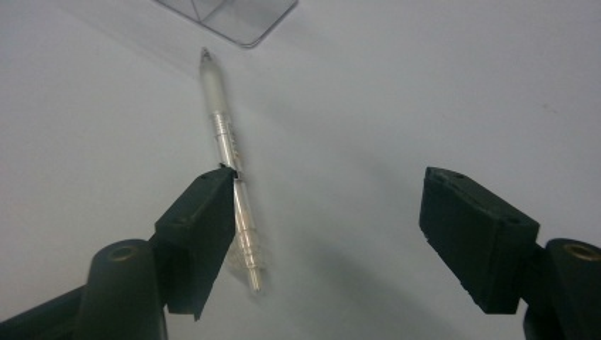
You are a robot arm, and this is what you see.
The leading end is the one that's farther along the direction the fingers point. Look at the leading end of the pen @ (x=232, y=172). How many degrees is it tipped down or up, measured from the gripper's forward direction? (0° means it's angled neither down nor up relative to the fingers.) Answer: up by 48°
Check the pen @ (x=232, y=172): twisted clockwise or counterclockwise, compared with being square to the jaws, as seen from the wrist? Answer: counterclockwise
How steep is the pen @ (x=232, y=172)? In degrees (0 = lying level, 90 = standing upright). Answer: 1°
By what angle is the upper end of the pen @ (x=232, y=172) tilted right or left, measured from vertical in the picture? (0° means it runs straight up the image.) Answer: left by 12°
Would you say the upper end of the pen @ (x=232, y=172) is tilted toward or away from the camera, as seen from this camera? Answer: away
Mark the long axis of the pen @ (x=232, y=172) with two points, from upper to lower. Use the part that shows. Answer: (x=205, y=48) and (x=259, y=291)
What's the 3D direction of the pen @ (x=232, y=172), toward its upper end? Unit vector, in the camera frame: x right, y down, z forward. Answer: [-0.28, -0.87, 0.39]
